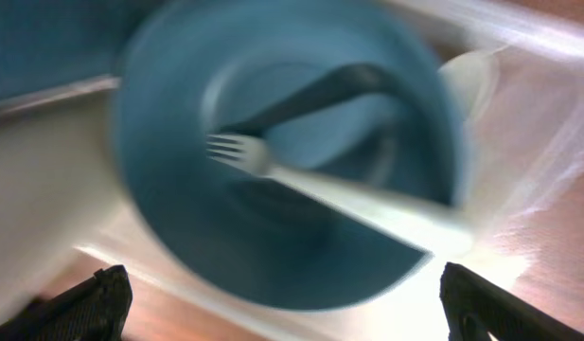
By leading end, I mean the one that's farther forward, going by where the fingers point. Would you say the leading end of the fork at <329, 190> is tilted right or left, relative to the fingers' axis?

left

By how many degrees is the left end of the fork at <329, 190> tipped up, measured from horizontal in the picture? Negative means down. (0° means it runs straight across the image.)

23

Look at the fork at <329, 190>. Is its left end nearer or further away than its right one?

further away

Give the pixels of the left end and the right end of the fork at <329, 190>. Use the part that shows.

<208, 139> and <470, 249>

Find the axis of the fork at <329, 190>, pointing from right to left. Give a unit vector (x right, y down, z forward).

[-0.73, -0.30, 0.62]

